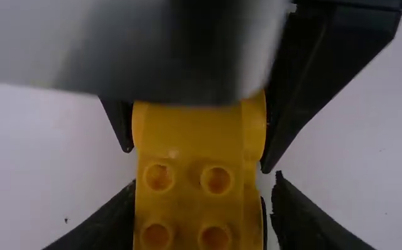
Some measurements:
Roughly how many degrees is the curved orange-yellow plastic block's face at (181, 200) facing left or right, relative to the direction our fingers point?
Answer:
2 deg right
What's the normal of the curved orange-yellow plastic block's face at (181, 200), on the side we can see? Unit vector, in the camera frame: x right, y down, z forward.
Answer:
x=0.00, y=-0.04, z=-1.00
